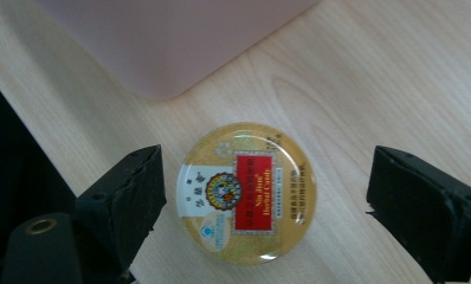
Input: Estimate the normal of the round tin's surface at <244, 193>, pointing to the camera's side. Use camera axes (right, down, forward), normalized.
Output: (0.05, -0.16, -0.99)
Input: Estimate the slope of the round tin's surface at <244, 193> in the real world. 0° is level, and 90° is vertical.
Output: 1 deg
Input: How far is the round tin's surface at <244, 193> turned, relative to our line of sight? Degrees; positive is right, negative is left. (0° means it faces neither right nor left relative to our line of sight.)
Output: 5
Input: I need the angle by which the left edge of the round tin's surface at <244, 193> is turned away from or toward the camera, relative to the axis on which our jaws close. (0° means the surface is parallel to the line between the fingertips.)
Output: 4 deg toward
